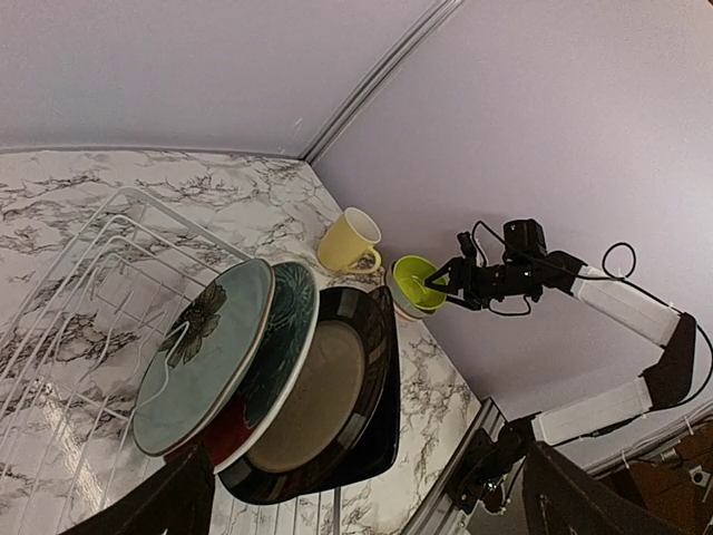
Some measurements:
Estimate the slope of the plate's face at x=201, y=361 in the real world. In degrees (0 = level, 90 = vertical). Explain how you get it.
Normal (right, down, forward): [-0.60, -0.61, -0.52]
Up: [0.62, -0.59, -0.51]
Result: 75 deg.

